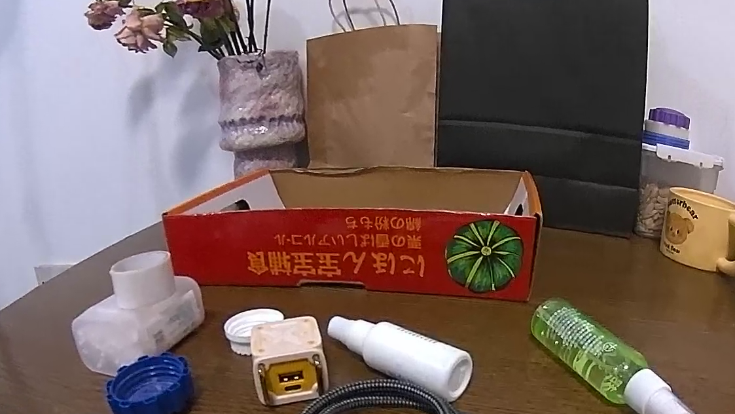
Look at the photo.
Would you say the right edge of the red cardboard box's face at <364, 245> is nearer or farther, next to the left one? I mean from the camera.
nearer
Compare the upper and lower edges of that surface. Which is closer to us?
the upper edge
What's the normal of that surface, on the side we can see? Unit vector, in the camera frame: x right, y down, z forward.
x=-0.25, y=0.28, z=-0.93
